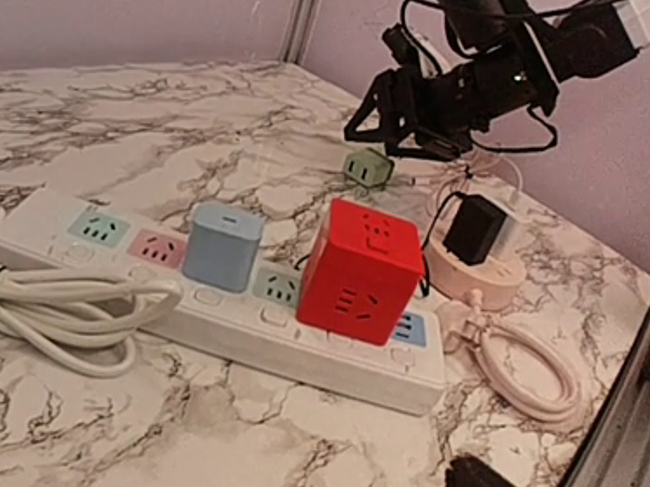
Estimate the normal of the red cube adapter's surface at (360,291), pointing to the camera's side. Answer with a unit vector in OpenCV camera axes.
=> [-0.07, 0.49, -0.87]
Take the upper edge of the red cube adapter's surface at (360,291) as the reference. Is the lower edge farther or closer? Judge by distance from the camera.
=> farther
